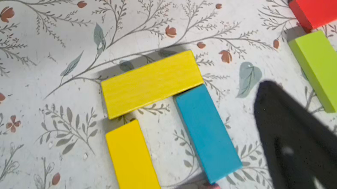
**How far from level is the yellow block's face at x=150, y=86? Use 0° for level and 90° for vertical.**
1 degree

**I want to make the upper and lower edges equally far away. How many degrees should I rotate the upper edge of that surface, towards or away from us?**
turn it 5 degrees towards us

